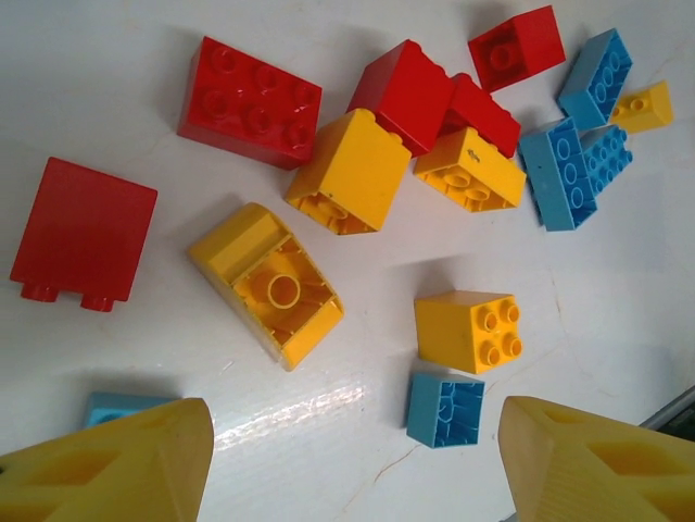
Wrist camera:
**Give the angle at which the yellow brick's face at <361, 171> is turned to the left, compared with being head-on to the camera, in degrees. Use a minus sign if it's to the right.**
-34

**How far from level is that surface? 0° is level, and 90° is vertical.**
0 deg

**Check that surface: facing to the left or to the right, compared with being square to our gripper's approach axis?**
to the right

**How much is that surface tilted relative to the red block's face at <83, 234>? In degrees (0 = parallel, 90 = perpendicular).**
0 deg

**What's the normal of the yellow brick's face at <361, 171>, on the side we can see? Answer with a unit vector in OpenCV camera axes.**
[0.53, -0.01, -0.85]

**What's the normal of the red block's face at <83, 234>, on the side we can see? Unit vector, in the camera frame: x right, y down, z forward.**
[0.53, 0.00, -0.85]

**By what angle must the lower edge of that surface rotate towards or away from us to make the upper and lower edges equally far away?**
turn it 3 deg away from us

